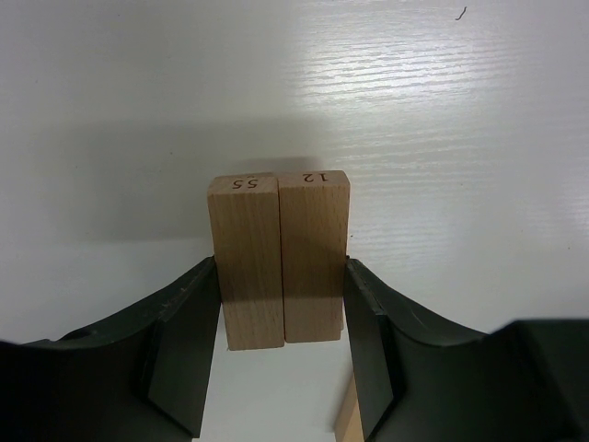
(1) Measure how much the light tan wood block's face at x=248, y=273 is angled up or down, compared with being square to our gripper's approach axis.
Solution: up by 24 degrees
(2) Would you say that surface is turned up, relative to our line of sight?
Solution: no
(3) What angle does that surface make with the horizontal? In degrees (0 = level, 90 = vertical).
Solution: 3 degrees
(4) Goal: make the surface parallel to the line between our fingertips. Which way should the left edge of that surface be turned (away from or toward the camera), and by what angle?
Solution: turn it away from the camera by 2 degrees
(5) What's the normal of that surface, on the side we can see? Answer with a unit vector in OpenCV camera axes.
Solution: x=0.04, y=0.43, z=-0.90
